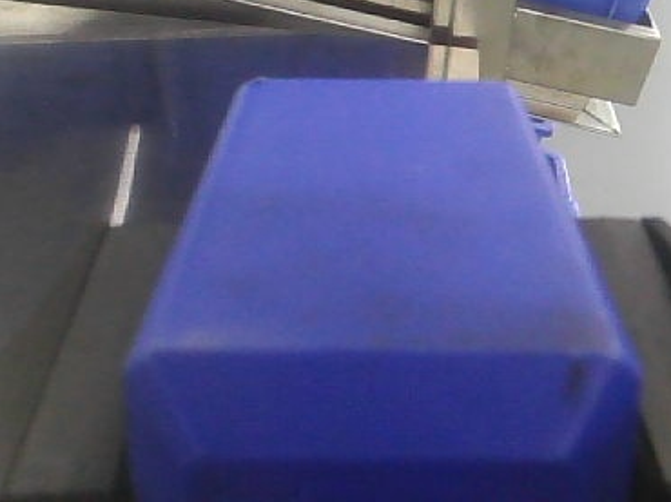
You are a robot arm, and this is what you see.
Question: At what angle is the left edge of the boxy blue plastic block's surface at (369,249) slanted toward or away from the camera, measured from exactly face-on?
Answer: 3° away from the camera

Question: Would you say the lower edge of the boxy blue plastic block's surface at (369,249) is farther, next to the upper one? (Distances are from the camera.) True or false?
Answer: false

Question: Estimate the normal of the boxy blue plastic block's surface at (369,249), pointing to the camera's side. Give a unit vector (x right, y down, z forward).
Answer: x=-0.05, y=-0.82, z=-0.57

